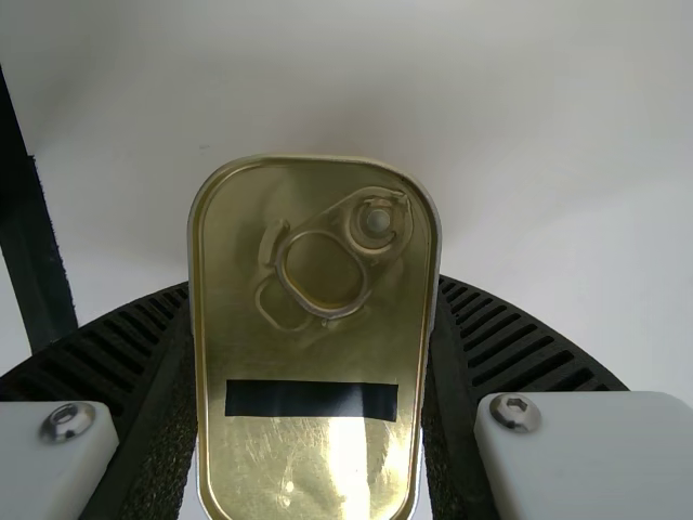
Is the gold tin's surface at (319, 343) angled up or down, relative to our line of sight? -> Down.
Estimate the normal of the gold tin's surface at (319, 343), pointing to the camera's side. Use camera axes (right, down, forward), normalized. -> (0.04, 0.13, -0.99)
